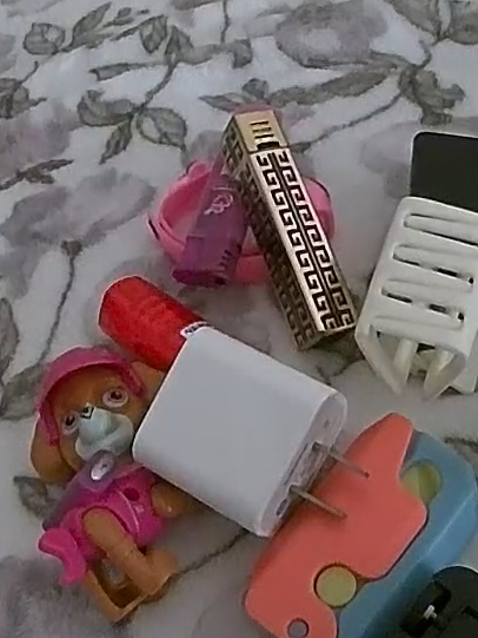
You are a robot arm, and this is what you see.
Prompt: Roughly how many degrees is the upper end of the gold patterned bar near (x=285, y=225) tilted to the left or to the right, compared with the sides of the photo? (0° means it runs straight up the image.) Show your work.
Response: Ends: upper (x=238, y=111); lower (x=329, y=340)
Result: left by 22°

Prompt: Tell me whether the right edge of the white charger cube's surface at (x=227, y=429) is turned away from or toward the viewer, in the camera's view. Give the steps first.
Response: Normal (right, down, forward): x=-0.32, y=-0.30, z=-0.90
Result: toward

